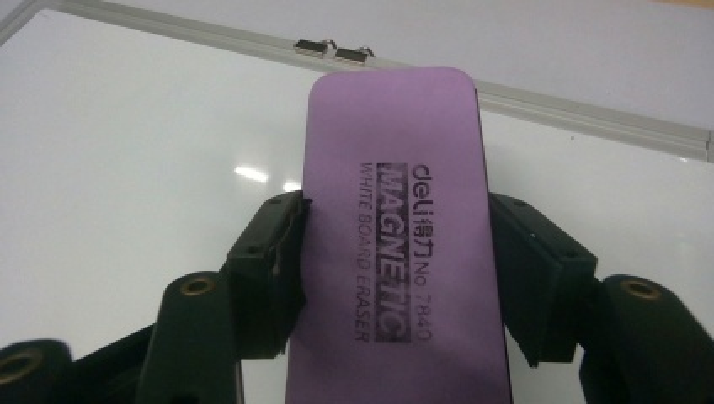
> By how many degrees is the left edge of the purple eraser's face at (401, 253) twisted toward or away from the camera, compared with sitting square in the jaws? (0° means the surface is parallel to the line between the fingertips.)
away by 8°
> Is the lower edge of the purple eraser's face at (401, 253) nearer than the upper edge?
yes
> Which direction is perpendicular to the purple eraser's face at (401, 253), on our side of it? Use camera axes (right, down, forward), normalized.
[-0.12, -0.29, -0.95]
